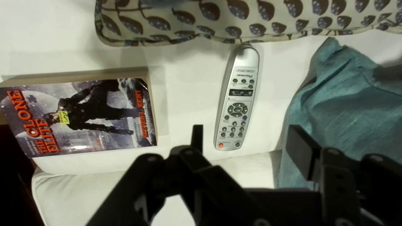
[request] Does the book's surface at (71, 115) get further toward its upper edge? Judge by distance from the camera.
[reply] No.
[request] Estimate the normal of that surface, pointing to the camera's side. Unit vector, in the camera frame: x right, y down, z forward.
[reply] x=0.14, y=0.47, z=-0.87
